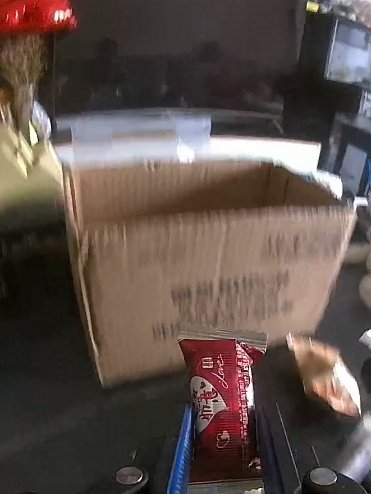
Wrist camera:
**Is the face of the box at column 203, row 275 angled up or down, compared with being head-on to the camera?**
Down

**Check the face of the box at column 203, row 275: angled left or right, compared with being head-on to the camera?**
Right

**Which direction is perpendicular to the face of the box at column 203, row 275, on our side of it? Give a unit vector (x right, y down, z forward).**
x=0.31, y=0.51, z=-0.81

